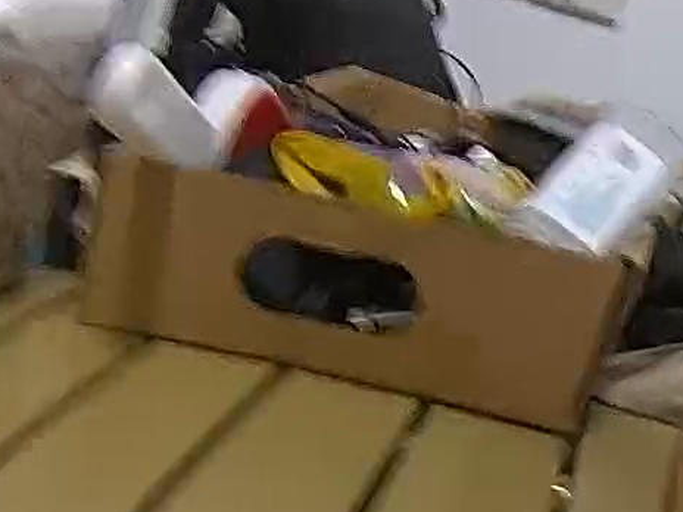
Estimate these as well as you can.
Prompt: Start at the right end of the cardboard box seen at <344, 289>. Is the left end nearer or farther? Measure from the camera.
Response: farther

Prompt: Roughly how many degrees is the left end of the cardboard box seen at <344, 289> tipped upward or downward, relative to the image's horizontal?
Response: 15° upward

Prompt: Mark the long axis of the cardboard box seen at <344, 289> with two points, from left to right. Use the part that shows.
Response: <84, 229> and <607, 366>

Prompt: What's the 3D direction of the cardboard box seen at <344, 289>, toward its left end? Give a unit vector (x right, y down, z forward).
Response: x=-0.93, y=-0.29, z=0.20

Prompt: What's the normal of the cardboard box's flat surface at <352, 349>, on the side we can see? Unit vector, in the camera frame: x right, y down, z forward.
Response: x=-0.27, y=0.22, z=-0.94

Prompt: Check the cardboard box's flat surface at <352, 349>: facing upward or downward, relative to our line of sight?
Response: downward

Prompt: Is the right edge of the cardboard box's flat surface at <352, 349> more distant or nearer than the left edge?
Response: nearer

